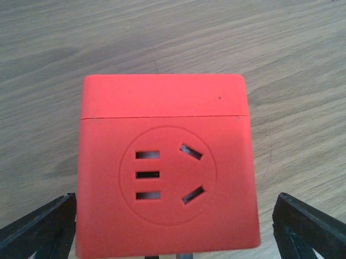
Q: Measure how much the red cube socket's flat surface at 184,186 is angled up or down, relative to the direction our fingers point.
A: Up by 34°
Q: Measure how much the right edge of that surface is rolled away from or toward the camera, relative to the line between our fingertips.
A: Away from the camera by 4°
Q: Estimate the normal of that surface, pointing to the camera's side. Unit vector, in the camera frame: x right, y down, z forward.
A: [0.07, -0.17, -0.98]
